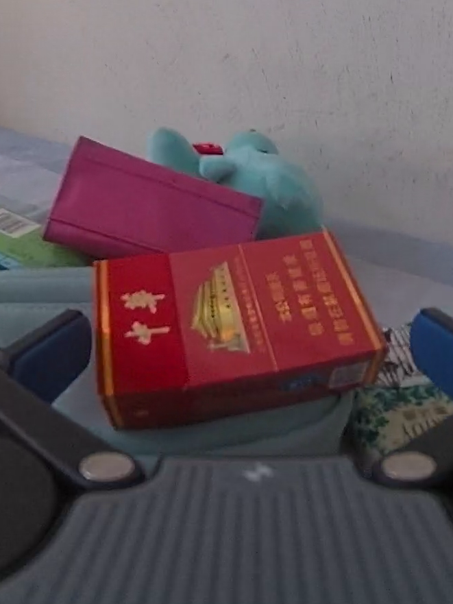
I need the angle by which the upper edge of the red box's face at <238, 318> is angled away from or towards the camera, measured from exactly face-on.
36° away
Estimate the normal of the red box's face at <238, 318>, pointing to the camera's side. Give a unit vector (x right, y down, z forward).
x=-0.01, y=-0.61, z=-0.79
